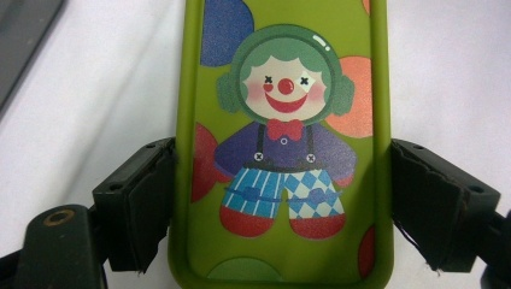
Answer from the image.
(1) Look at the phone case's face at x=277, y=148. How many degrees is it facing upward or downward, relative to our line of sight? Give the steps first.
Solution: Normal (right, down, forward): (-0.01, -0.11, -0.99)
Result: 5 deg up.
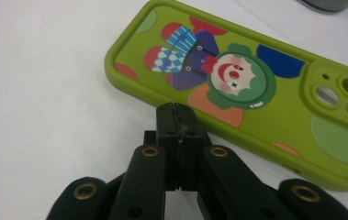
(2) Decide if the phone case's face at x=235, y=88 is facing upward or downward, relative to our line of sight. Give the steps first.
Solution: Normal (right, down, forward): (0.13, -0.39, -0.91)
Result: Up.
